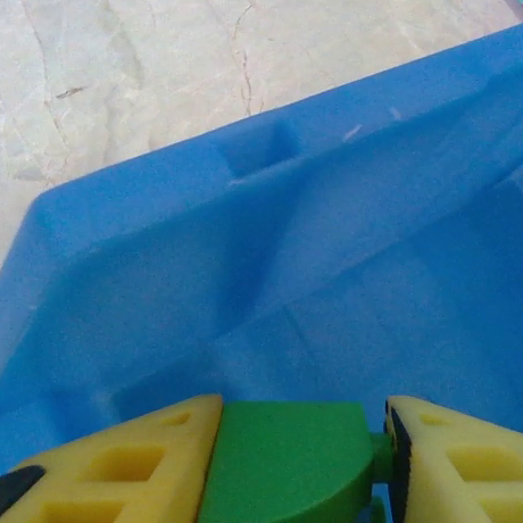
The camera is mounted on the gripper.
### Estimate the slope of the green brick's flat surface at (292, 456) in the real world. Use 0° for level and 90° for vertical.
45 degrees

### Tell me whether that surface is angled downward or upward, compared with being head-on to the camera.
Up

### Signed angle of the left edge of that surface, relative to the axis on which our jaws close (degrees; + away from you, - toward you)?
-5

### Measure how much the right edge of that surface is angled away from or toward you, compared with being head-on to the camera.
5 degrees away

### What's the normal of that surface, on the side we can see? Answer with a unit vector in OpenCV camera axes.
[0.04, -0.91, -0.42]

